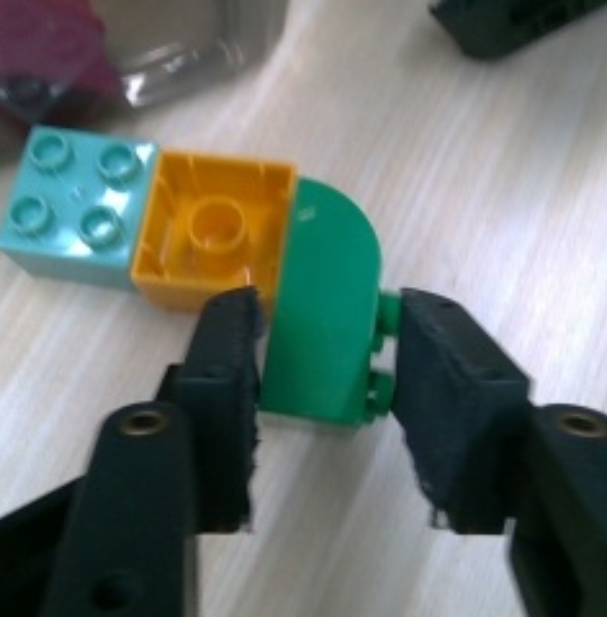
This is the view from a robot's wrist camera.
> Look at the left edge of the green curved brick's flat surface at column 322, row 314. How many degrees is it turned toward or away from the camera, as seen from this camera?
toward the camera by 4 degrees
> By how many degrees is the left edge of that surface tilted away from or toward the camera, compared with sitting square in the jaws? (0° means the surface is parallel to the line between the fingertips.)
0 degrees
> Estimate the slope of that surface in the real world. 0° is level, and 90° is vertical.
1 degree
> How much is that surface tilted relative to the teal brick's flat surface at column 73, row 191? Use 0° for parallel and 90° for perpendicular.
3 degrees
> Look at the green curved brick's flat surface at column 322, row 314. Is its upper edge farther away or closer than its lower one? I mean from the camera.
farther away
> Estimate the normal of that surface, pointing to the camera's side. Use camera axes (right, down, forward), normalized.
[0.04, -0.27, -0.96]
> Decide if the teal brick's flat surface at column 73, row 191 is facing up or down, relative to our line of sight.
up
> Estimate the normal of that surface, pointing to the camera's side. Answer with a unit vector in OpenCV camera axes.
[0.01, -0.23, -0.97]
